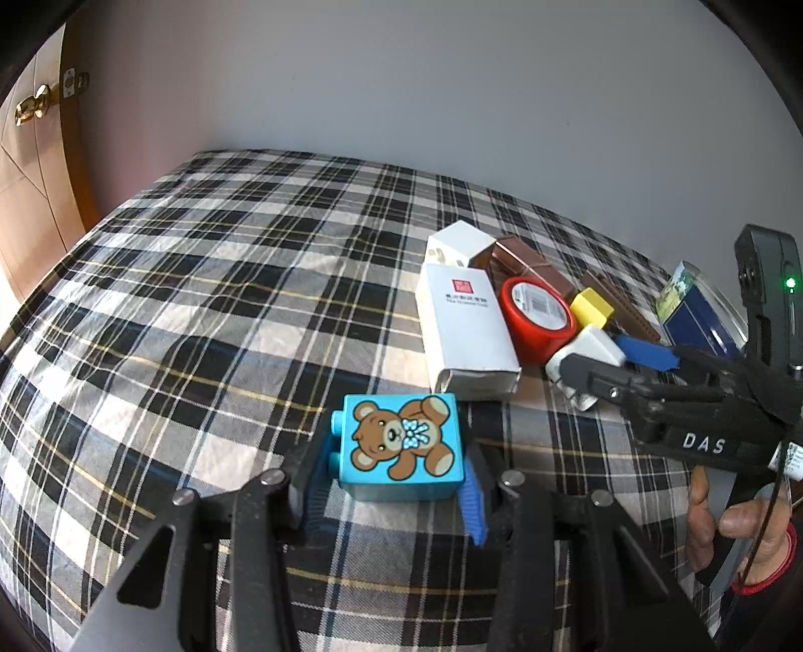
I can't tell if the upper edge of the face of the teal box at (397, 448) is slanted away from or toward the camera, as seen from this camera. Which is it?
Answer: away
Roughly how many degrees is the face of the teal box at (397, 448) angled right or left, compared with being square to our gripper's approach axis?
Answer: 1° left
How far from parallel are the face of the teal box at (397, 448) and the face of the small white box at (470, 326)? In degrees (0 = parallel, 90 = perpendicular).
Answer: 15°
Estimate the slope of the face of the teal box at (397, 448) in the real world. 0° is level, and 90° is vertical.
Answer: 15°
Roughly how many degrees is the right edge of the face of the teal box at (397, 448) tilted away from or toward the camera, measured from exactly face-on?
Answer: 1° away
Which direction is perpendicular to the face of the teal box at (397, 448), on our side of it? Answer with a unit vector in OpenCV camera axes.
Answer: x=0.03, y=-0.52, z=-0.85
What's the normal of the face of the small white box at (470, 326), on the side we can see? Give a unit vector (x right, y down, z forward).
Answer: x=0.19, y=-0.68, z=-0.71
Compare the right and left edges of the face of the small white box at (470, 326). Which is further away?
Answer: right
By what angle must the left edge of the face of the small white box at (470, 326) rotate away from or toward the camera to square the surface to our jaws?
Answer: turn it 9° away from the camera
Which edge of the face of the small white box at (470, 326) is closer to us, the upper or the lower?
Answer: lower
